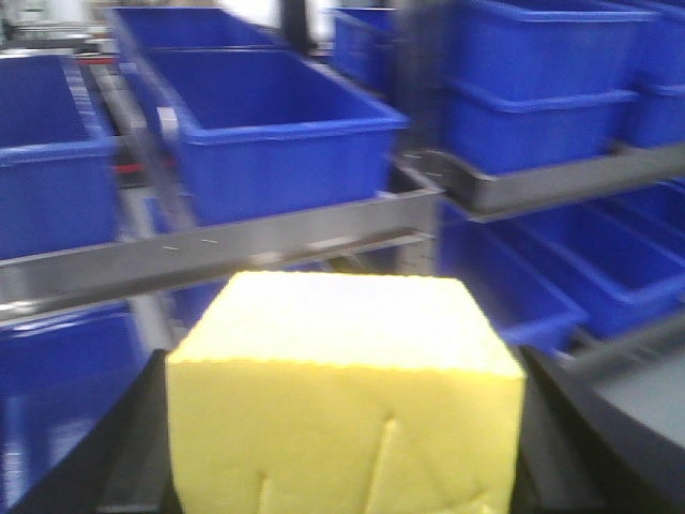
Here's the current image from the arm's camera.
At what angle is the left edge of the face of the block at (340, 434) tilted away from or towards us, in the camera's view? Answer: 0°.
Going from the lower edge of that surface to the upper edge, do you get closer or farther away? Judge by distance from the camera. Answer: Closer.
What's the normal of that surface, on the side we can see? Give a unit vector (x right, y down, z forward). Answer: [0.00, 0.33, -0.94]
